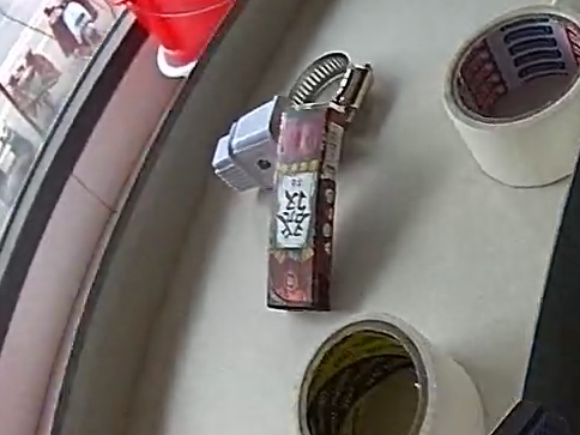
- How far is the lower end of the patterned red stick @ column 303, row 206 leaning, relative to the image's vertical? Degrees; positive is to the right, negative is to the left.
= -5
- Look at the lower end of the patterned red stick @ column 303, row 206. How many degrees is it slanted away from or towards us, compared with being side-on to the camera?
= Towards by 8 degrees.
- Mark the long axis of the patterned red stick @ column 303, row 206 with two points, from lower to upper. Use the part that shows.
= column 298, row 310 and column 315, row 103
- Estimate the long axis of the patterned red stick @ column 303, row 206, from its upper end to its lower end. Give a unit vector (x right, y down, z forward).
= x=-0.09, y=0.99, z=-0.12
